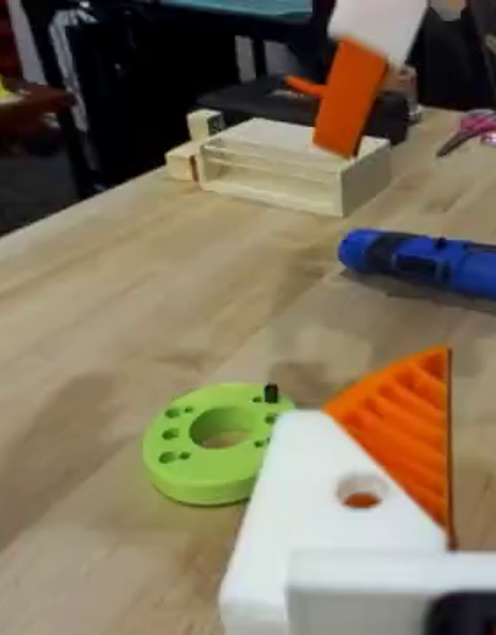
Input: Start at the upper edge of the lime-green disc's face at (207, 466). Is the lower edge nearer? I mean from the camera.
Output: Yep.
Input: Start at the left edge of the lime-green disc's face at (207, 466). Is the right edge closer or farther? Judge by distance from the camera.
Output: Closer.
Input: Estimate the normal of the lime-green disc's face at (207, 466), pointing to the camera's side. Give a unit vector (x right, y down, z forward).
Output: x=-0.13, y=-0.84, z=-0.53
